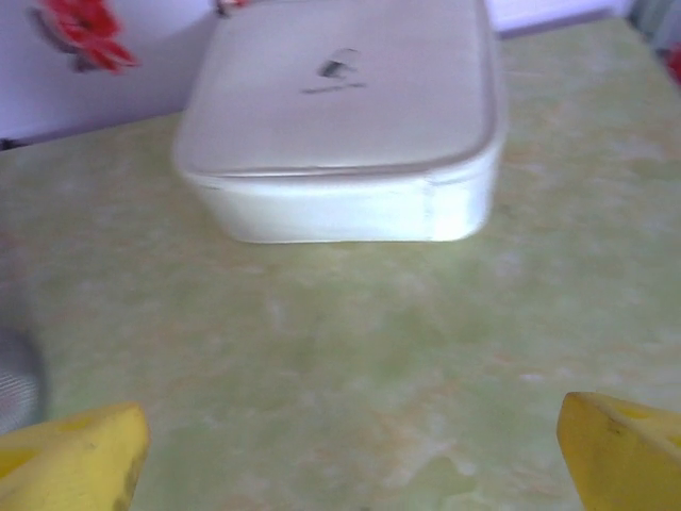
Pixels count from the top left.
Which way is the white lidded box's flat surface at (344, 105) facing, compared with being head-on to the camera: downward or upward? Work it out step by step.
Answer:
Normal (right, down, forward): x=-0.19, y=-0.46, z=-0.87
Result: Upward
